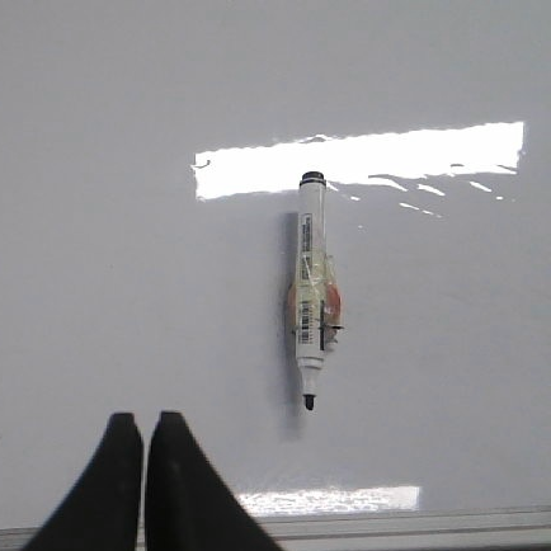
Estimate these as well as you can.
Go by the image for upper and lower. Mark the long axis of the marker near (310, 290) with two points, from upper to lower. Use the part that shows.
(311, 171) and (310, 409)

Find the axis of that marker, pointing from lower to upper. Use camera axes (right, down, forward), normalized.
[0.02, -0.94, 0.34]

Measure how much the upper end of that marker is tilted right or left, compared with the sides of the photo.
0°

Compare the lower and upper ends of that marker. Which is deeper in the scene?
upper

